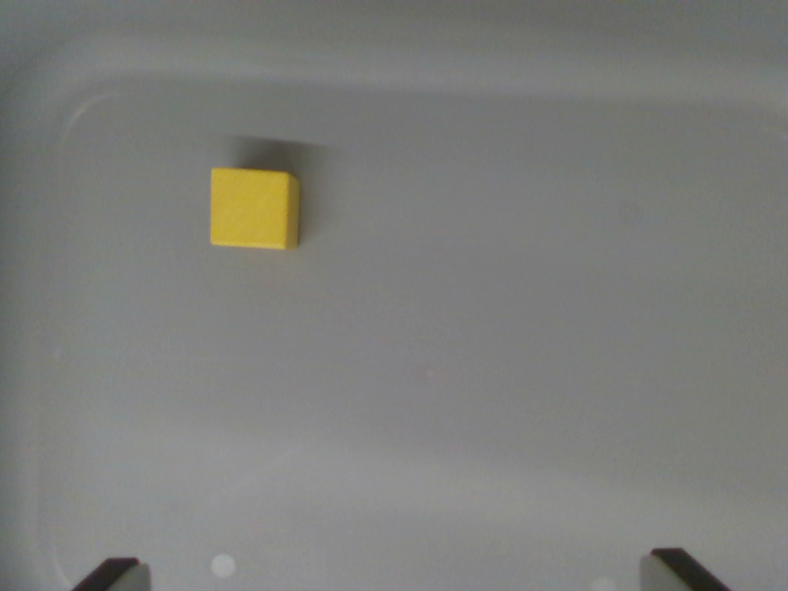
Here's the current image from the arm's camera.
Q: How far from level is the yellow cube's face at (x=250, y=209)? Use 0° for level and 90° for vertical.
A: 1 degree
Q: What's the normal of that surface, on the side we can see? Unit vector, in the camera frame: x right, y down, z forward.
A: (-0.01, 0.04, -1.00)
